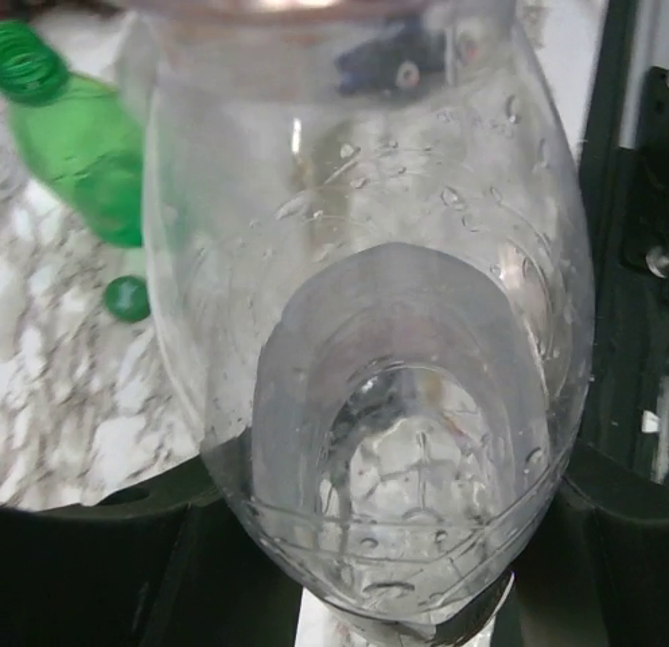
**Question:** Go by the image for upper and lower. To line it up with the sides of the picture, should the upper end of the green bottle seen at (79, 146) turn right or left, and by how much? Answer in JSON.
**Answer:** {"turn": "right", "degrees": 28}

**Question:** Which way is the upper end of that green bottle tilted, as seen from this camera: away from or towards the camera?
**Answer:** towards

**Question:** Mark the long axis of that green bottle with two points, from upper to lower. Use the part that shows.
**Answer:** (11, 19) and (132, 248)

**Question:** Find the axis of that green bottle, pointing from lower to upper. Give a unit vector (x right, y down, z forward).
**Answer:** [0.01, -0.49, -0.87]

